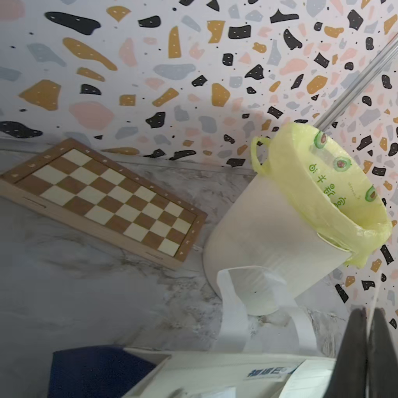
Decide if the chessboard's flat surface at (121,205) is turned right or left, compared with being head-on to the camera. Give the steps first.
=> Normal (right, down, forward): (0.48, -0.57, -0.67)
Result: Right.
